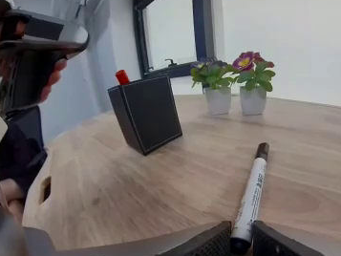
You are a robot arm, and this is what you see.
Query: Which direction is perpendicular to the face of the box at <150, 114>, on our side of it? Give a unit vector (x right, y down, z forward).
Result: [0.54, 0.14, -0.83]
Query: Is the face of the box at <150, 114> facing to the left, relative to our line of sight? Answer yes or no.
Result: No
